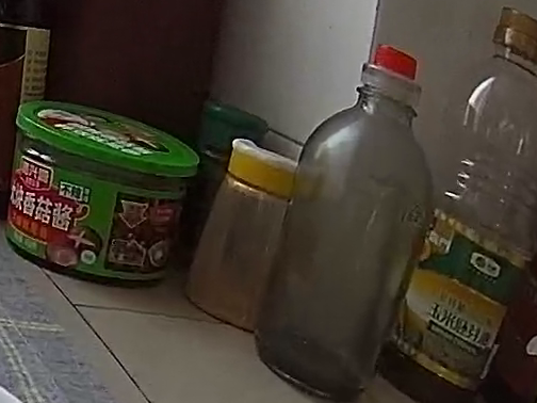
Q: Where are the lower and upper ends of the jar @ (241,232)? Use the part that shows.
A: (212,316) and (268,149)
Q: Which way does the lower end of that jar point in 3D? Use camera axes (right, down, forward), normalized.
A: [-0.37, 0.92, 0.11]
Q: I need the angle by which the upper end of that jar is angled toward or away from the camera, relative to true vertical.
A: away by 3 deg
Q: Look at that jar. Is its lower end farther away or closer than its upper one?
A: farther away
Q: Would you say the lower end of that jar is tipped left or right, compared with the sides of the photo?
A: left
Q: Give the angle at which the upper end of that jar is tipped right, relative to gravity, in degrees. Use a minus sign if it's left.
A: 4
